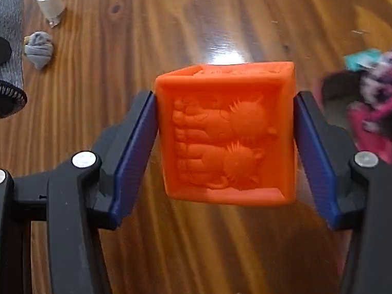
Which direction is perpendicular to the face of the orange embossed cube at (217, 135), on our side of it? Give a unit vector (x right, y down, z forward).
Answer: [-0.26, 0.26, -0.93]
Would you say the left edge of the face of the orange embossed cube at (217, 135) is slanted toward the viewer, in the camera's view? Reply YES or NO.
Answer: NO
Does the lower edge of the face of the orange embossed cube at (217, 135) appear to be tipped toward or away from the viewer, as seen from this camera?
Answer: away
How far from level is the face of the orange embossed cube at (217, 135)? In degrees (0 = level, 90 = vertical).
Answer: 30 degrees
